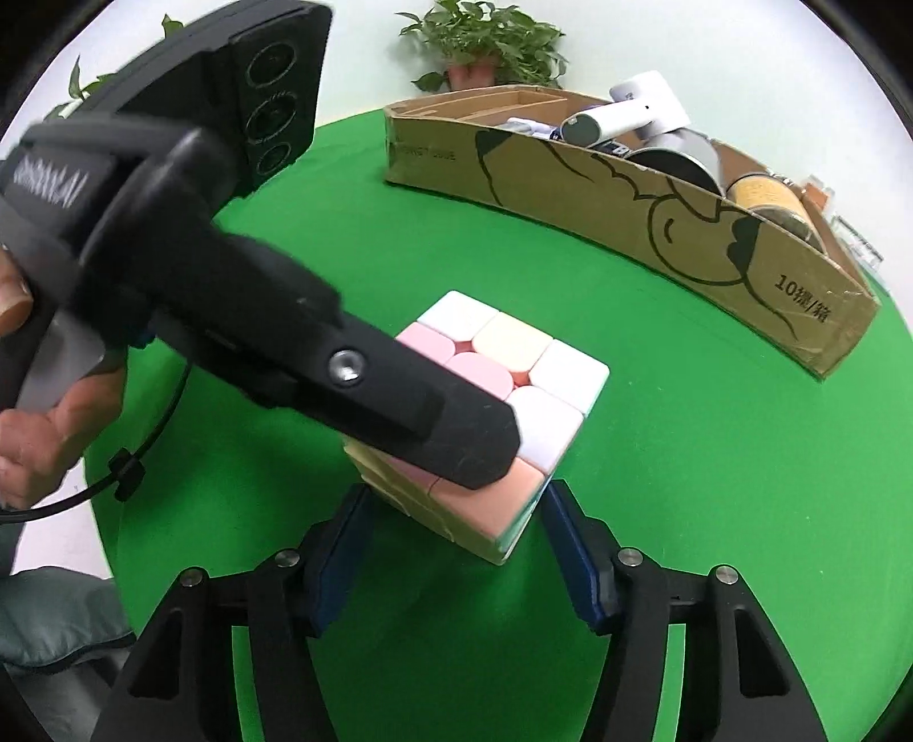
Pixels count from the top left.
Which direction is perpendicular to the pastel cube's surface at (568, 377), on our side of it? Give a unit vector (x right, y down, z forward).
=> [-0.01, -0.54, -0.84]
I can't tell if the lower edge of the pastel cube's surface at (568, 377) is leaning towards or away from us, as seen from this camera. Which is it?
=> Towards
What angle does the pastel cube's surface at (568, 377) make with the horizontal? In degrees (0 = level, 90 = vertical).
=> 5°
